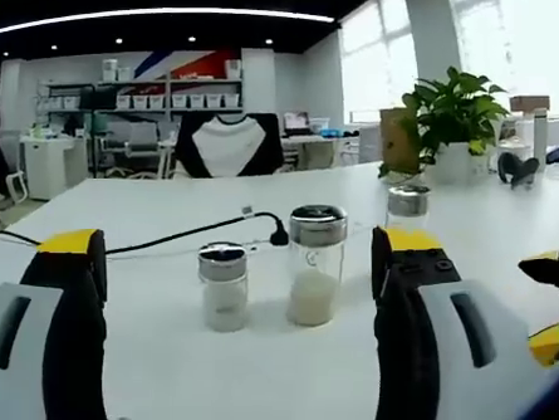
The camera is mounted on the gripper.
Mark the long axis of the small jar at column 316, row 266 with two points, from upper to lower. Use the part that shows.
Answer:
column 320, row 205 and column 309, row 325
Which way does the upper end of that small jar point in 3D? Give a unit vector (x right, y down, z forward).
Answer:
[-0.01, -0.96, -0.29]
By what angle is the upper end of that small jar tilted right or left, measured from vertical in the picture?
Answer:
5° right
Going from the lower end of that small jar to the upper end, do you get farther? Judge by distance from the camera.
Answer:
no
